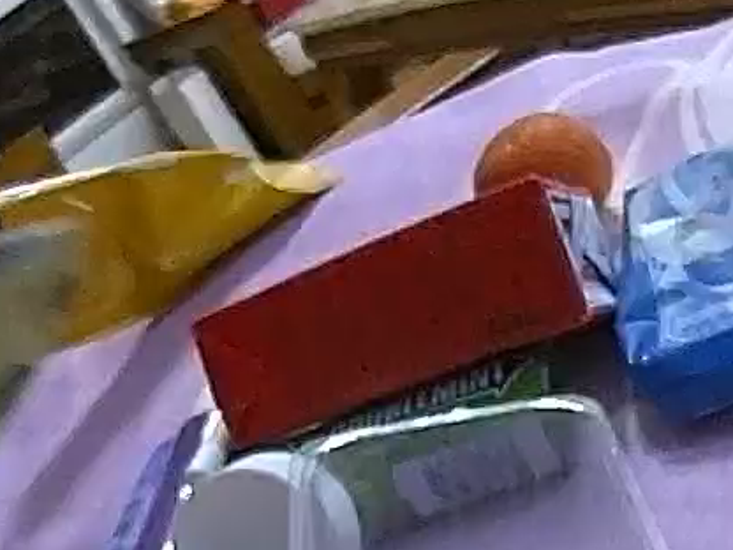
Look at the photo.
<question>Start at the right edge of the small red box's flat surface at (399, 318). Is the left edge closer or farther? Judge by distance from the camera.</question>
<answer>Farther.</answer>
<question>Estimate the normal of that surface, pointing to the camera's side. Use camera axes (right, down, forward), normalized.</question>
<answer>[-0.26, -0.06, -0.96]</answer>
